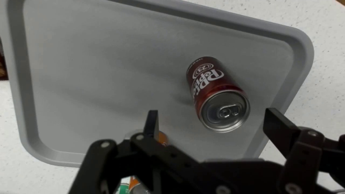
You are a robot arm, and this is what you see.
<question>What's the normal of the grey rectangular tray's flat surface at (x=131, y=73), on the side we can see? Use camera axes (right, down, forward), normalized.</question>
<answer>x=0.07, y=0.50, z=-0.86</answer>
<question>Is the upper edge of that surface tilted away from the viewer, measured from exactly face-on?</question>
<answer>no</answer>
